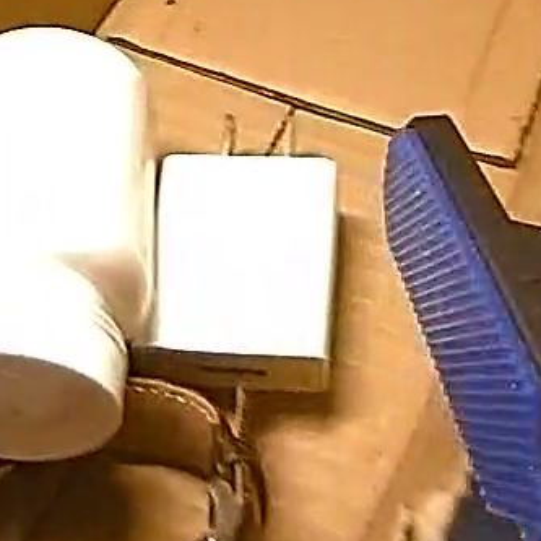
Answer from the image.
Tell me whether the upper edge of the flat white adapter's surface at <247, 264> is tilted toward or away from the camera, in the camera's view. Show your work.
Normal (right, down, forward): (0.00, -0.38, -0.92)
Result: away

